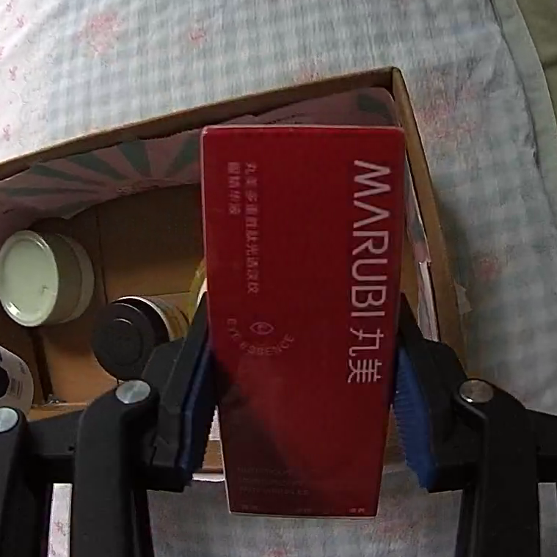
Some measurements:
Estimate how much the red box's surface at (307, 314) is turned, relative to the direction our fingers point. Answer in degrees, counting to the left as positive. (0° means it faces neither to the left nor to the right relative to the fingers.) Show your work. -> Normal (right, down, forward): [-0.12, 0.26, -0.96]
Fingers: [0.04, -0.43, 0.90]
Result: 5
